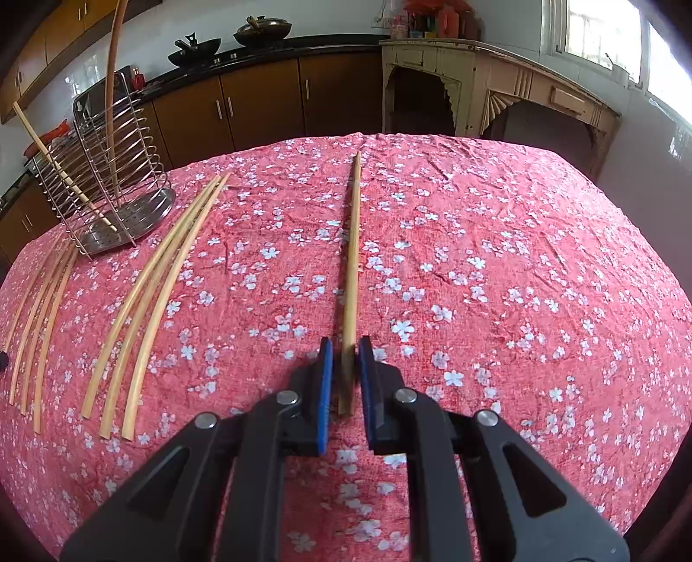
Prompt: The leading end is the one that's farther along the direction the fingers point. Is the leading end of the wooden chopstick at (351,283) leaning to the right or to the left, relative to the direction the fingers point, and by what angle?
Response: 4° to the right

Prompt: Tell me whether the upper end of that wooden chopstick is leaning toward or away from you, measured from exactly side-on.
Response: Away from me

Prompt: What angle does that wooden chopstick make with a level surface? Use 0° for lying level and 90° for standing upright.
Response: 1°

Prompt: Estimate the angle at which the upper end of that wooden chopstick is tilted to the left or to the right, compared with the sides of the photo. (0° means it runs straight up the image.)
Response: 3° to the right

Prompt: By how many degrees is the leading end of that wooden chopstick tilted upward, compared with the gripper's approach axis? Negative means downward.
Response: 35

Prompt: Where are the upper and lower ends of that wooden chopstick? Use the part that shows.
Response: (357,151) and (344,415)

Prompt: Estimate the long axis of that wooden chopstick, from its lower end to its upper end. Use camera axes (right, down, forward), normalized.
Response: x=0.05, y=-0.76, z=0.65

